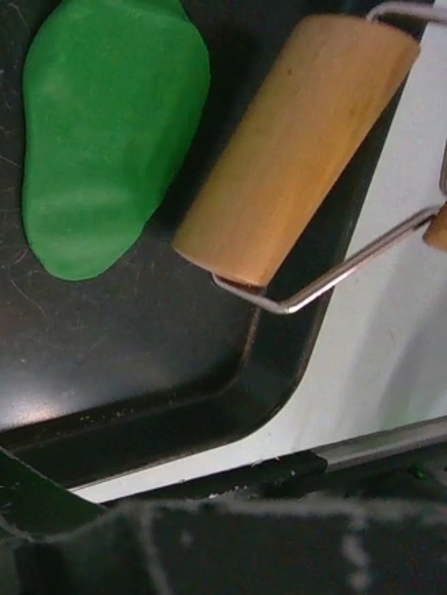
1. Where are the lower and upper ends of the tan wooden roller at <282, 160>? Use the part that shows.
<215, 274> and <367, 20>
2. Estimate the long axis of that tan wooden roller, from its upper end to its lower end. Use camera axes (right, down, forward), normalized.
x=-0.45, y=0.87, z=0.21
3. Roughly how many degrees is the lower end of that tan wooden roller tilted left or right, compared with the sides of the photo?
31° left
